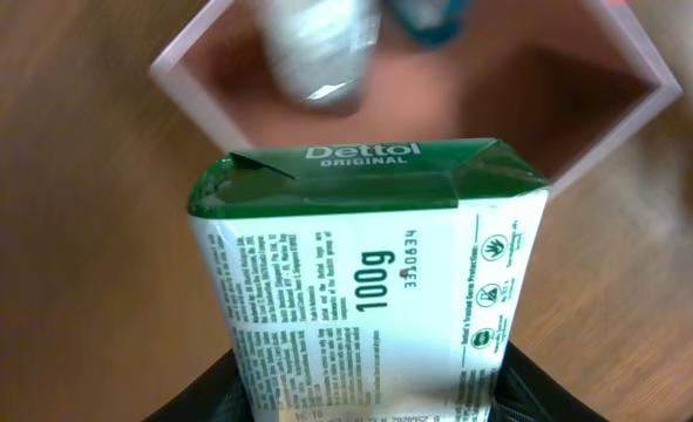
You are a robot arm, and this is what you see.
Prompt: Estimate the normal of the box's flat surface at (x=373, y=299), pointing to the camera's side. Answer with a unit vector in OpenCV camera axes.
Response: [-0.01, 0.47, -0.88]

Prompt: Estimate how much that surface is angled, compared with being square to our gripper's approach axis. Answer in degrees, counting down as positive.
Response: 2

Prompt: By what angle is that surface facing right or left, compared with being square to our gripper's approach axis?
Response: 4 degrees right

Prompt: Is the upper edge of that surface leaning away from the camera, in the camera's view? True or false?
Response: False

